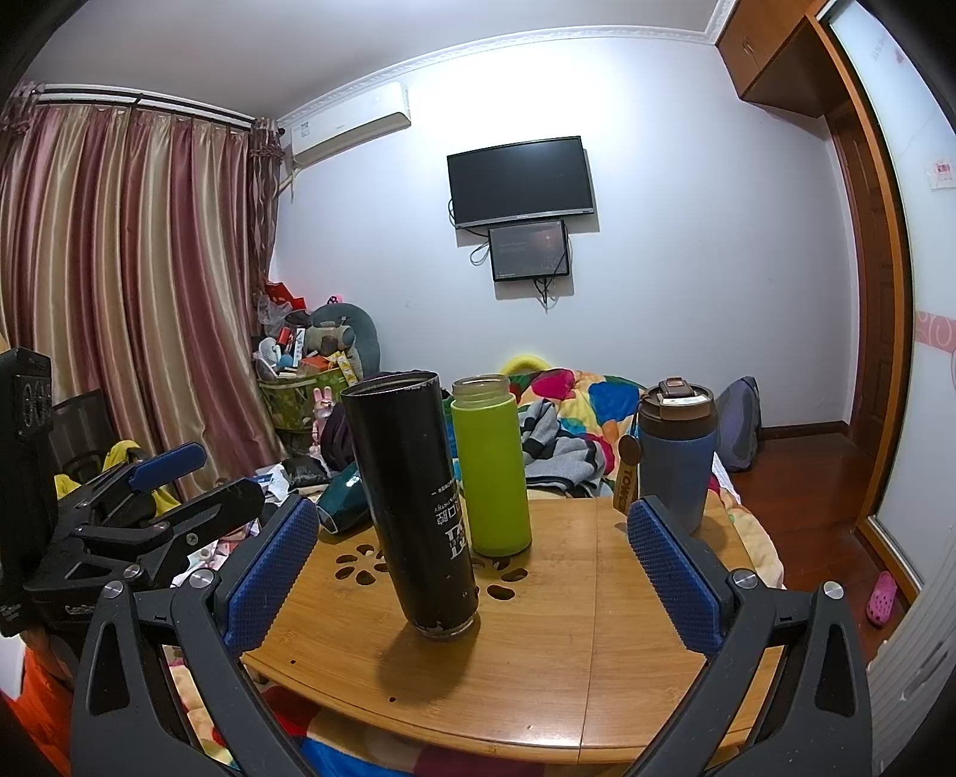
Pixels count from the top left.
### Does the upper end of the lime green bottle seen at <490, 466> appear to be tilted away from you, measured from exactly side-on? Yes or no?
No

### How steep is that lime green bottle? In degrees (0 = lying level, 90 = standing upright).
88°

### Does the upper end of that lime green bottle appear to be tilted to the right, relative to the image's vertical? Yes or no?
No

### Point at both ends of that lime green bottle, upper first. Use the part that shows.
<477, 376> and <503, 556>

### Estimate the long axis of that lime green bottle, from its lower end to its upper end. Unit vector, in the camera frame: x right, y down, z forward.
x=-0.15, y=-0.97, z=-0.19

